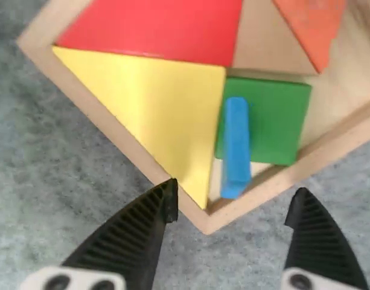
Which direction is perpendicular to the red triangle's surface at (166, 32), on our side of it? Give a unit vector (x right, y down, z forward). [-0.09, 0.42, -0.90]
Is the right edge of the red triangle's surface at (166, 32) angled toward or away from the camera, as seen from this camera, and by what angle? 8° toward
